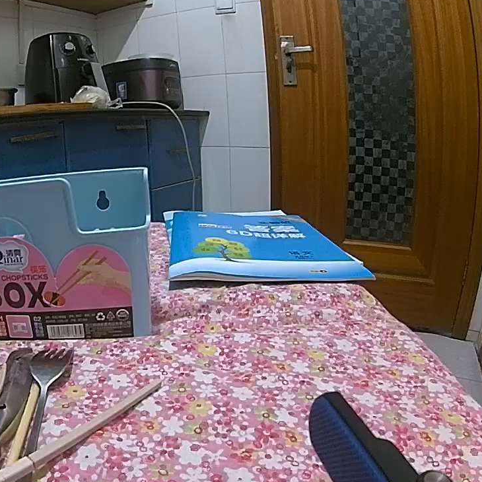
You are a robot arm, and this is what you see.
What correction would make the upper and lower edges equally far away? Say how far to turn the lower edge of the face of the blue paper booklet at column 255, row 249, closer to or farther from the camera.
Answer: turn it farther from the camera by 75°
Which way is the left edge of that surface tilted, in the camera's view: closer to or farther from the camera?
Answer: closer to the camera
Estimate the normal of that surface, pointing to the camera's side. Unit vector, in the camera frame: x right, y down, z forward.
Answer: x=0.08, y=-0.97, z=-0.25
